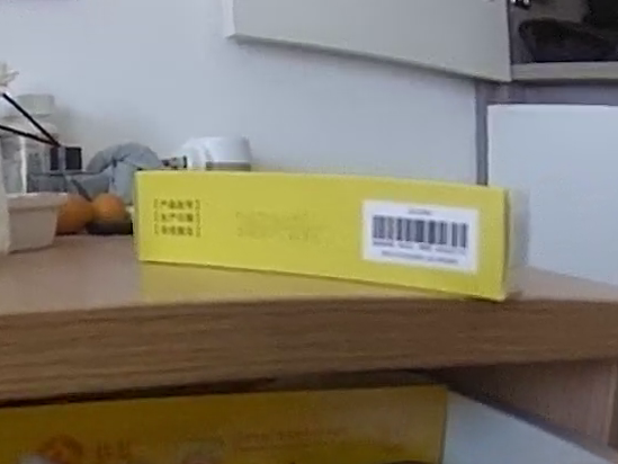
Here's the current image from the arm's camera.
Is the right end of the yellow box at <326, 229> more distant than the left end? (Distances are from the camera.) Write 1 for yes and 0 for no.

0

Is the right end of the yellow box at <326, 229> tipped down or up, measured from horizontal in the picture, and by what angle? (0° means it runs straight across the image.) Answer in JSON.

{"direction": "down", "degrees": 7}

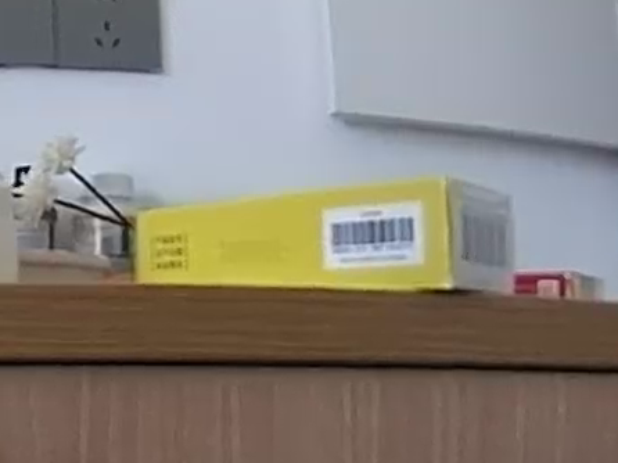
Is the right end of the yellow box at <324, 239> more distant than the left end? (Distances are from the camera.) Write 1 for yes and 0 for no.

0

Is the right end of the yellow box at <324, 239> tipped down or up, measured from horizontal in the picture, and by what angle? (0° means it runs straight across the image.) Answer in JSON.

{"direction": "up", "degrees": 2}

